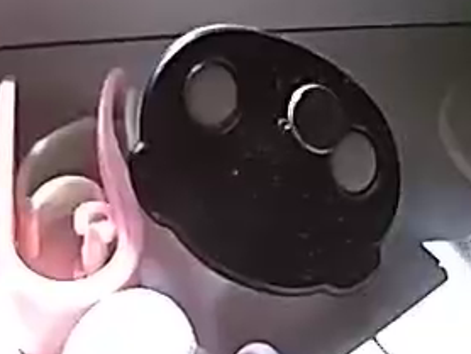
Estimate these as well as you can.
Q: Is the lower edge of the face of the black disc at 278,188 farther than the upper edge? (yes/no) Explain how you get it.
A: Normal (right, down, forward): (0.49, -0.18, -0.86)
Result: No.
